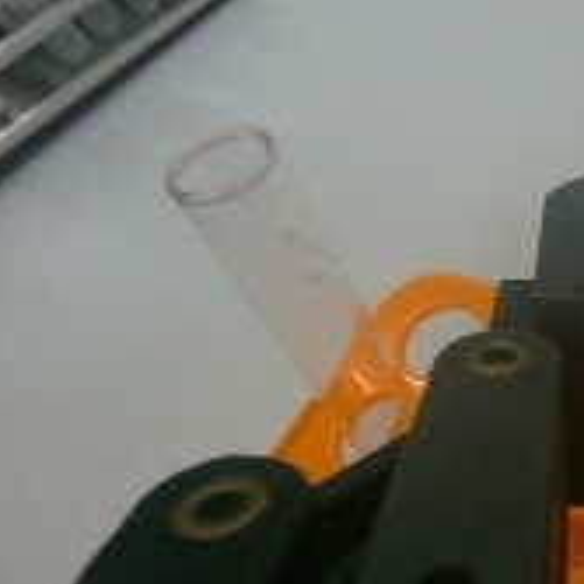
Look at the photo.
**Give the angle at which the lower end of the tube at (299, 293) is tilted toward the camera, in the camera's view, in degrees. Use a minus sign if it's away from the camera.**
-49

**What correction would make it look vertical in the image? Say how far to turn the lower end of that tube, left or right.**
turn it left by 30 deg

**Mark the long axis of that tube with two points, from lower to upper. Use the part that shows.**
(383, 441) and (210, 136)

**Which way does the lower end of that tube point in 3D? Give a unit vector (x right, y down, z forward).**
x=0.33, y=0.61, z=0.72

